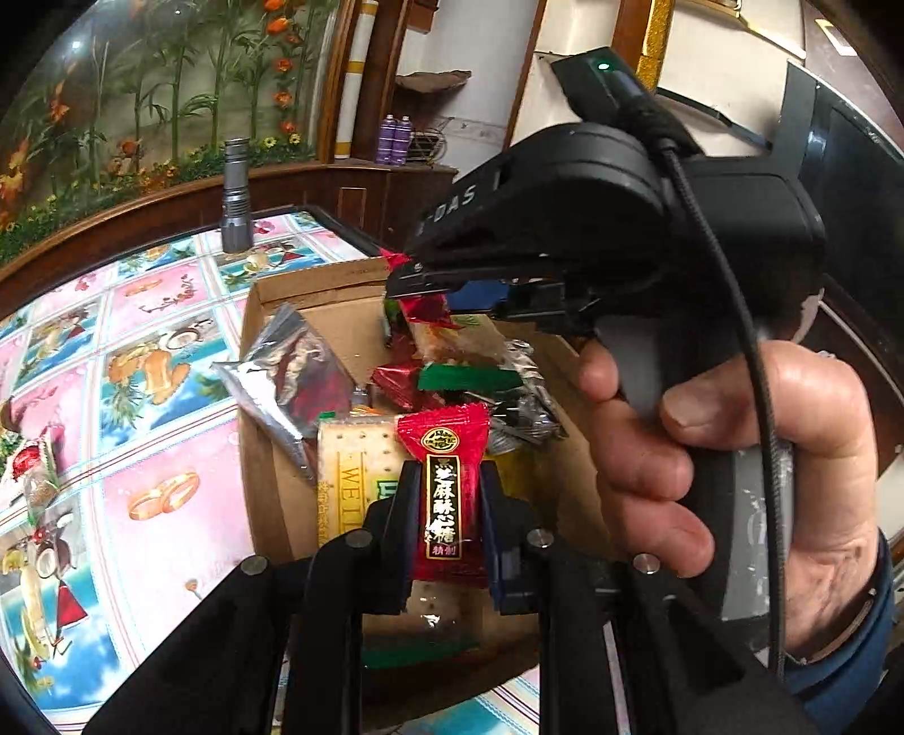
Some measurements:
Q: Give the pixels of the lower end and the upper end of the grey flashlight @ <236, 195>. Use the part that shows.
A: <238, 253> and <238, 138>
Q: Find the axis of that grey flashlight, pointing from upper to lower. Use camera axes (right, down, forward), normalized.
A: x=-0.16, y=0.82, z=0.55
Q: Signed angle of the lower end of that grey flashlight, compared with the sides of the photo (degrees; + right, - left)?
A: 0
